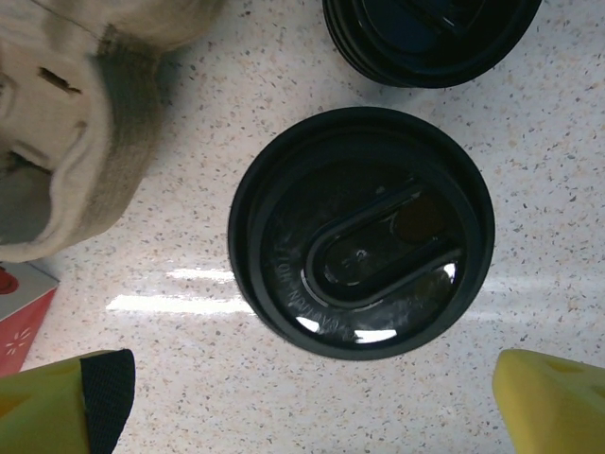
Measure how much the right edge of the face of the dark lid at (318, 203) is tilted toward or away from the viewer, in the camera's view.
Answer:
4 deg toward the viewer
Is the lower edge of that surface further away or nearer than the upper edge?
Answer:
further away
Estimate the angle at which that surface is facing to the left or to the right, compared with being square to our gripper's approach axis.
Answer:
6 deg to the left
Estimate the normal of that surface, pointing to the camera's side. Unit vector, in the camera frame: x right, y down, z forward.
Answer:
x=-0.11, y=0.28, z=-0.95
